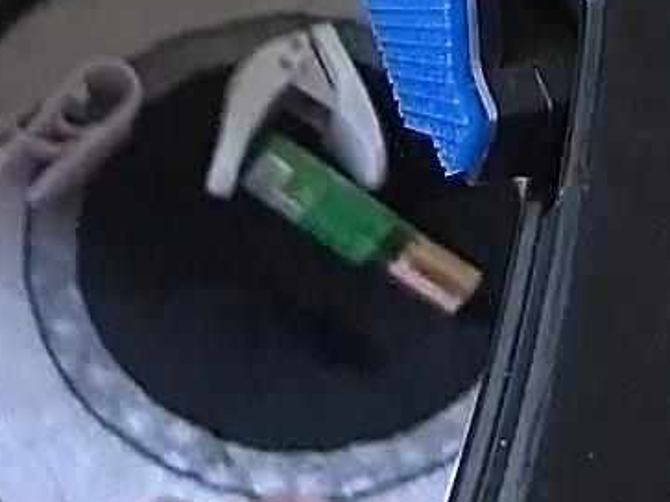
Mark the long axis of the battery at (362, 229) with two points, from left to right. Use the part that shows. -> (253, 153) and (473, 300)
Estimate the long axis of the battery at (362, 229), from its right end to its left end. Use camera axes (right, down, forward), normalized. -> x=-0.79, y=-0.61, z=-0.06
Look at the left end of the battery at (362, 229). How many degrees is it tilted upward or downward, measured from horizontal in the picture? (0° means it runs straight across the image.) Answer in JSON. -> {"direction": "up", "degrees": 34}
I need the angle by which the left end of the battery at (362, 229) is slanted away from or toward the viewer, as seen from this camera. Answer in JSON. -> {"direction": "toward", "degrees": 4}
